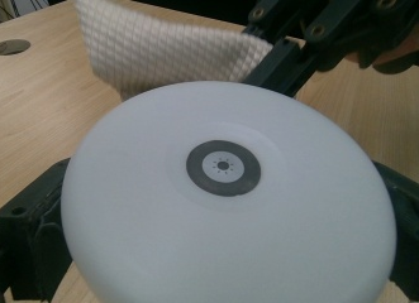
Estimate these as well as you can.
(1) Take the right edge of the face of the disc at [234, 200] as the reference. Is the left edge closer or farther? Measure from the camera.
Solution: closer
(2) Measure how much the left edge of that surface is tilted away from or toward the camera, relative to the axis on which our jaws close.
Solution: 2° toward the camera
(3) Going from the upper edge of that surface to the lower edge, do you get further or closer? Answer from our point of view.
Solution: closer
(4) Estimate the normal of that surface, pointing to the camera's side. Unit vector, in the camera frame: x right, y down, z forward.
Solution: [0.10, -0.71, -0.70]
